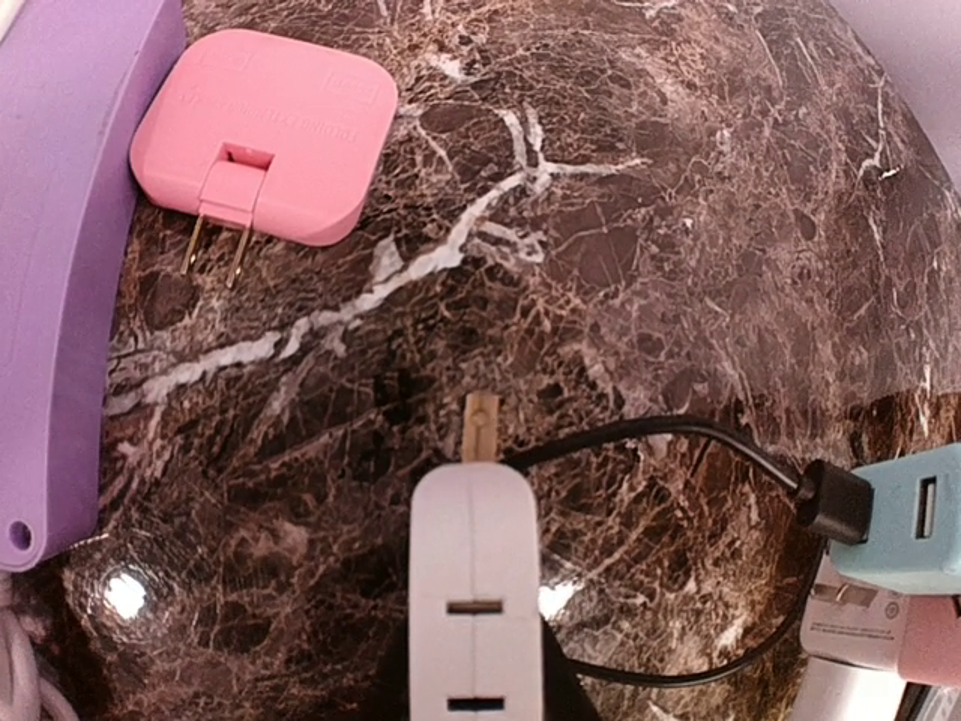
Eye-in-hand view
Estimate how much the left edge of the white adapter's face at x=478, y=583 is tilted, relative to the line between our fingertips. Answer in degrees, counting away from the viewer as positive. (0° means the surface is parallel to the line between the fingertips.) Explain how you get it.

Normal (right, down, forward): (0.05, -0.41, -0.91)
Line between the fingertips: (1.00, -0.02, 0.01)
Result: -3

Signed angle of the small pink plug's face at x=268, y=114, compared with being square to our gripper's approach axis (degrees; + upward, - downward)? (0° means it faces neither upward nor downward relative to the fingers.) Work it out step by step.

Normal (right, down, forward): (0.31, -0.13, -0.94)
Fingers: (-0.02, -0.40, 0.92)
Result: 31

